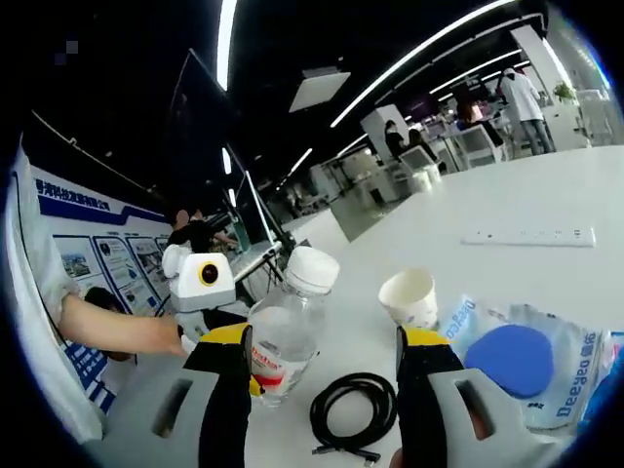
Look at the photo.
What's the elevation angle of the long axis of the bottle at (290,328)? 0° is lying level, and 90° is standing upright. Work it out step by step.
Ends: lower (264,404); upper (317,250)
Axis, upper to lower (right, down, forward): [-0.33, 0.94, -0.07]
Up: [-0.51, -0.85, -0.16]
Result: 38 degrees
